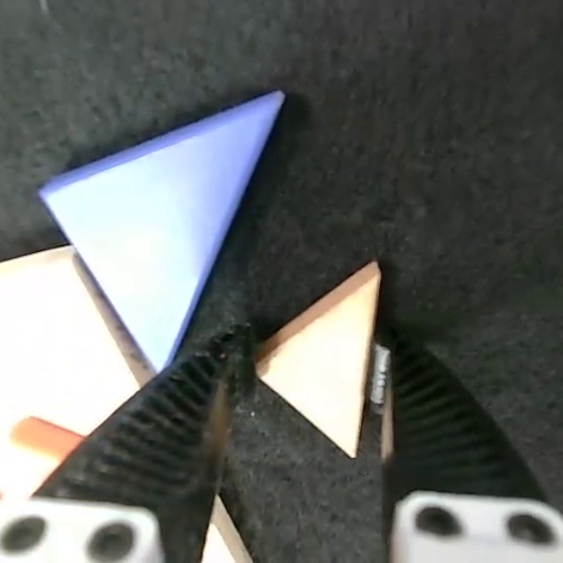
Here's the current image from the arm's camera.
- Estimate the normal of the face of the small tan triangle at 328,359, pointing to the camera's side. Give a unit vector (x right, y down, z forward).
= x=-0.11, y=0.45, z=-0.89
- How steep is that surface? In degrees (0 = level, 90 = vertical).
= 4 degrees
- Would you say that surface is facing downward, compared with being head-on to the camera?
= yes
